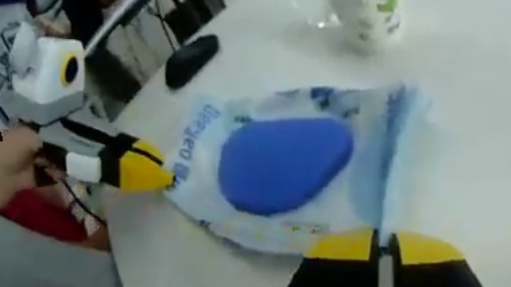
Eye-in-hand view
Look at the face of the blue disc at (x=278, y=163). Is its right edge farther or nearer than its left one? nearer
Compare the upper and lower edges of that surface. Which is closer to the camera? the lower edge
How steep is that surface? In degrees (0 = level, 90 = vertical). 0 degrees
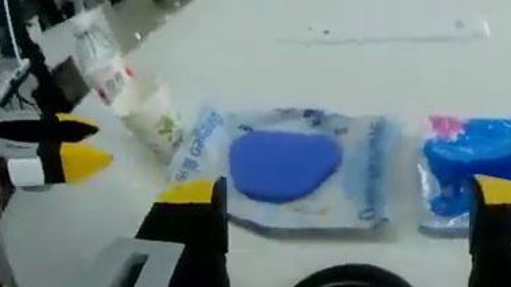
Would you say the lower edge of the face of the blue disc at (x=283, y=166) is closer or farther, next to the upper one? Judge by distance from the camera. closer
